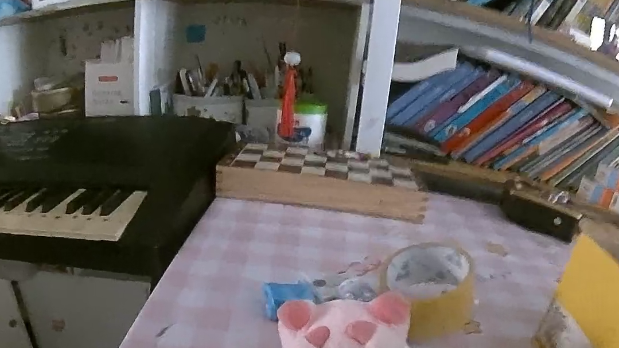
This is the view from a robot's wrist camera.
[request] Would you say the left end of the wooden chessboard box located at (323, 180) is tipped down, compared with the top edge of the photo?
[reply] No.
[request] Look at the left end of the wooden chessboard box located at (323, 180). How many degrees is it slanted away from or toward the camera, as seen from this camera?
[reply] Away from the camera by 1°.
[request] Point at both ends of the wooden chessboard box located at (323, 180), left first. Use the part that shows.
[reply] (216, 167) and (428, 197)
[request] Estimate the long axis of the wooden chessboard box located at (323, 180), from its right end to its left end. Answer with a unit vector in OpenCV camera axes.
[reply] [-0.99, -0.13, 0.05]
